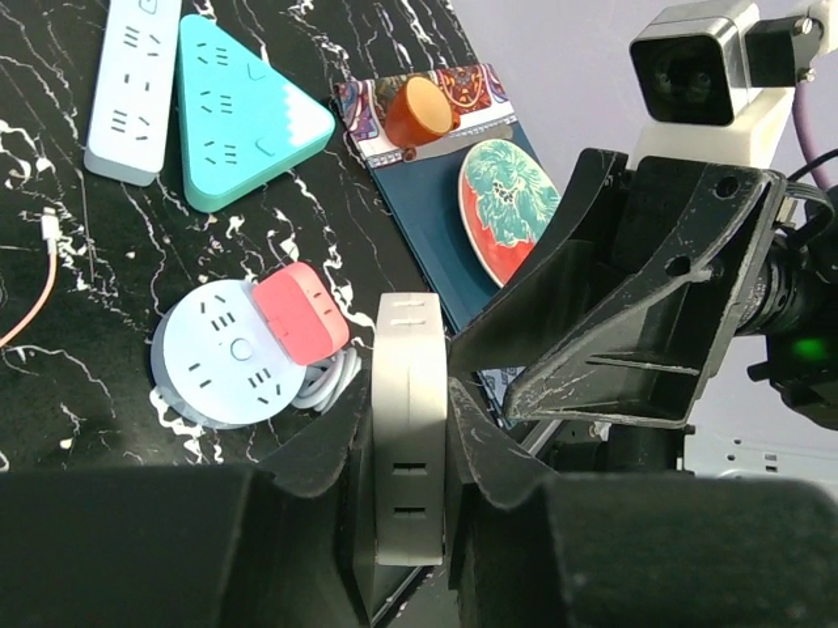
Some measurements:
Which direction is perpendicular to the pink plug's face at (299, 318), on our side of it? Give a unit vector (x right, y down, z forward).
(-0.51, 0.44, -0.74)
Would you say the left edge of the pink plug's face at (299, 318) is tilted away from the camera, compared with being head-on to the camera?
Yes.
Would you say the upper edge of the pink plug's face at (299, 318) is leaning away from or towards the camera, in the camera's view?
Towards.
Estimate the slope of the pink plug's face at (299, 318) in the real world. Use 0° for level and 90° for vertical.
85°.
